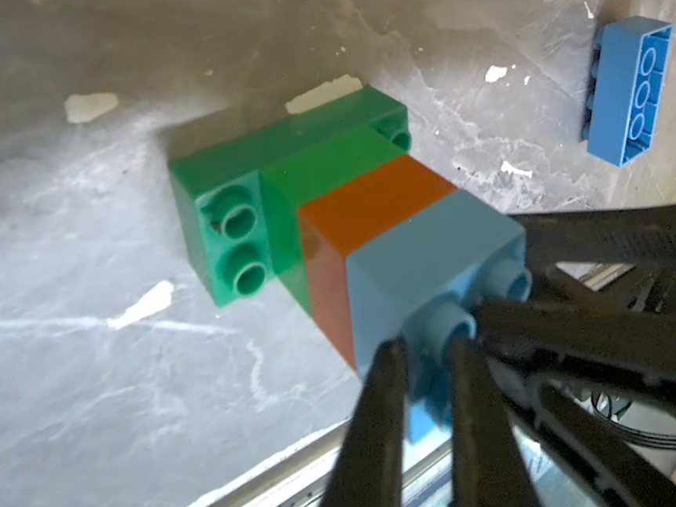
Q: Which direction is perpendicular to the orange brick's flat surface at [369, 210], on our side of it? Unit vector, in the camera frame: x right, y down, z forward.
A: x=-0.06, y=-0.71, z=-0.70
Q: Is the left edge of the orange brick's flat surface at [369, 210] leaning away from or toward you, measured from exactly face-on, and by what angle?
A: Away from me by 3 degrees
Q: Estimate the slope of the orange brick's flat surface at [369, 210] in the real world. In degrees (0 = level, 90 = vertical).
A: 85 degrees
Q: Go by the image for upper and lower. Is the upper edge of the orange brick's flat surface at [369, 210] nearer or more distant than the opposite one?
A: More distant
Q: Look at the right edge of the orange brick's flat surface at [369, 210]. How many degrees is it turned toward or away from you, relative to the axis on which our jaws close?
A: Away from me by 2 degrees
